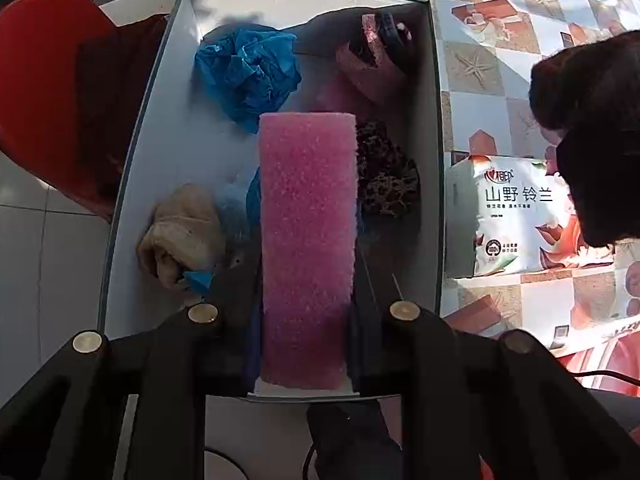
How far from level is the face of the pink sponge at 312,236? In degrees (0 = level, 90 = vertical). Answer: 20 deg
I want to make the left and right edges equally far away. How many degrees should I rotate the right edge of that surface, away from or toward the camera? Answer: turn it toward the camera by 5 deg
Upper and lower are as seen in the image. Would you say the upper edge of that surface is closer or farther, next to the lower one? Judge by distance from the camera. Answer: closer
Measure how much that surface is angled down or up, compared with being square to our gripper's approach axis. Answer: up by 15 deg
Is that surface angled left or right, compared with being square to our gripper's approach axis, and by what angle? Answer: right by 3 deg
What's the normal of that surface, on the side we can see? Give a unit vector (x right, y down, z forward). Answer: (0.11, 0.26, -0.96)
